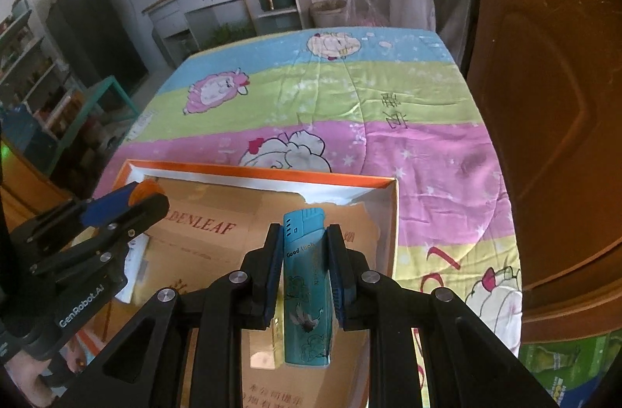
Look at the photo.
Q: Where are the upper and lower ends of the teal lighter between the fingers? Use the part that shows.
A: 303,208 and 309,367
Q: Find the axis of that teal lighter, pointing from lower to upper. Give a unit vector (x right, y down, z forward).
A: (-0.04, -0.93, 0.37)
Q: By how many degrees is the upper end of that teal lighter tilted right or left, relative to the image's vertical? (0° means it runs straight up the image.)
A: left by 2 deg
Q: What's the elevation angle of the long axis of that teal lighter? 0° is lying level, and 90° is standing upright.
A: 6 deg
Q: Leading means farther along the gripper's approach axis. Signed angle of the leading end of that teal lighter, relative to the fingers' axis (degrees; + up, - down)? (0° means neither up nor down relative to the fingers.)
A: 45
